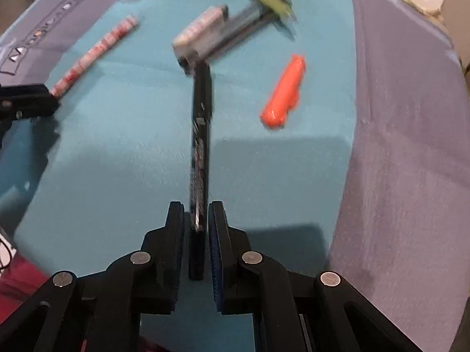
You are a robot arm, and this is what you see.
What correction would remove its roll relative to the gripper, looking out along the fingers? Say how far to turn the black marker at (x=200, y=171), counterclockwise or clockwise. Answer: turn it counterclockwise by 3°
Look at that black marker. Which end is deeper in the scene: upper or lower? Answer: the upper end
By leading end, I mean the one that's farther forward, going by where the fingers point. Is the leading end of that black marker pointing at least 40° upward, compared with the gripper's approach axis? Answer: yes
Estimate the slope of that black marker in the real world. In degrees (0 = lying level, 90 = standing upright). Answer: 2°
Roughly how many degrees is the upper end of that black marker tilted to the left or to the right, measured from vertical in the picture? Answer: to the right by 2°
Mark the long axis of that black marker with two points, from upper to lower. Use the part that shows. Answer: (x=203, y=62) and (x=195, y=280)
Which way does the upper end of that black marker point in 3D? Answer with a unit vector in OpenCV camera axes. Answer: x=-0.01, y=-0.96, z=0.29
